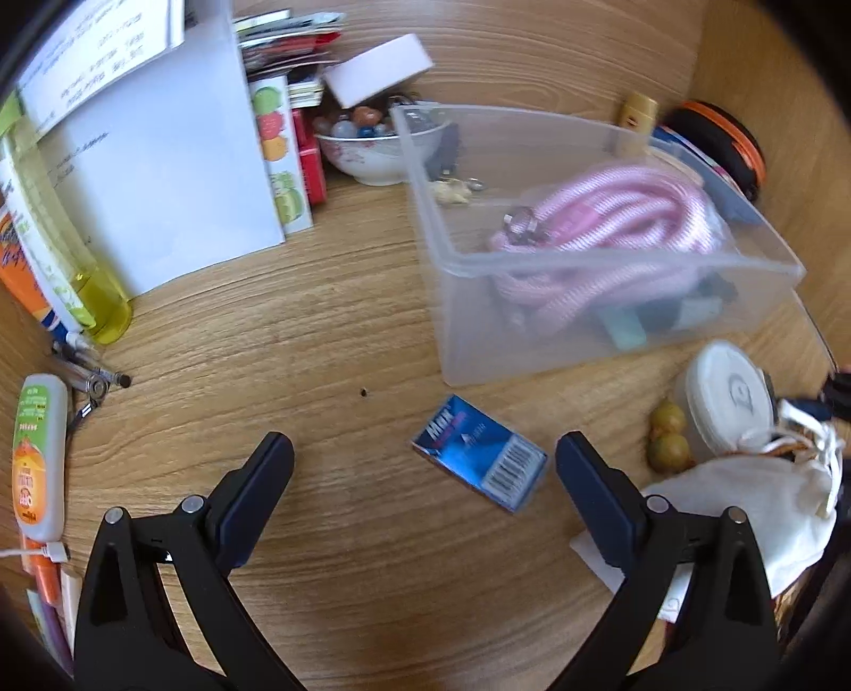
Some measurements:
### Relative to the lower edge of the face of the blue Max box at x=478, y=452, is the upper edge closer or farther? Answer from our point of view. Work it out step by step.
Normal (right, down, forward): (0.01, -0.56, -0.83)
Result: farther

